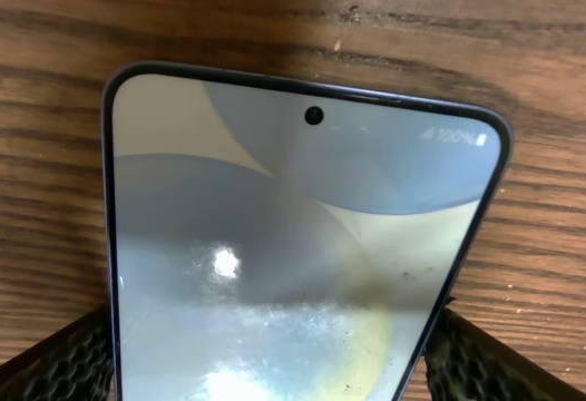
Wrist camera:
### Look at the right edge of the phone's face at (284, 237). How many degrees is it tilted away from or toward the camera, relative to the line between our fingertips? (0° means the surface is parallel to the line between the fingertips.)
0°

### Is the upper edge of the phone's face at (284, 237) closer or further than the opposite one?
Closer

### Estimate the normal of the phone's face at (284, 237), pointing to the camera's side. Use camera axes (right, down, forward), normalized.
x=0.09, y=0.40, z=-0.91

